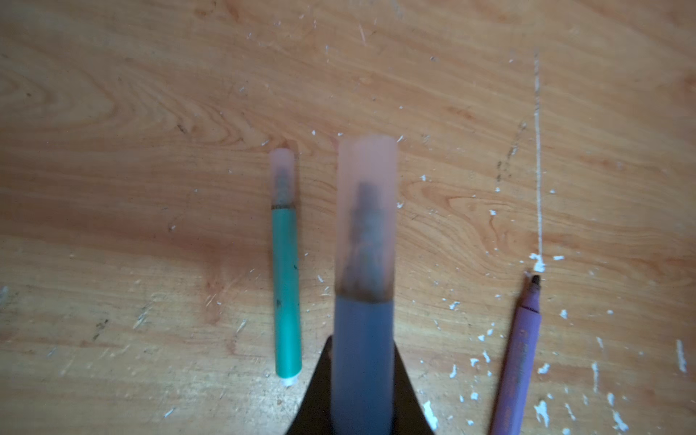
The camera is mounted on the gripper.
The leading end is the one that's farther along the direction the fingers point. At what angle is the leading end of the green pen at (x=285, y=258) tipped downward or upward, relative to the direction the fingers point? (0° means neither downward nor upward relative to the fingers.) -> upward by 59°
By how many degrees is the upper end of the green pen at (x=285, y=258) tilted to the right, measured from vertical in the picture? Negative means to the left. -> -2
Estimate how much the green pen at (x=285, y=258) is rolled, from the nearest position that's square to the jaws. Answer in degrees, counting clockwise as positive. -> -3
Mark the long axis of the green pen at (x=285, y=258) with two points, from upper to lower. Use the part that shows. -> (x=282, y=148) and (x=289, y=386)
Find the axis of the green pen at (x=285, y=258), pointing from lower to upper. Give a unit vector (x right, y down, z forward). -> x=-0.05, y=-1.00, z=0.05
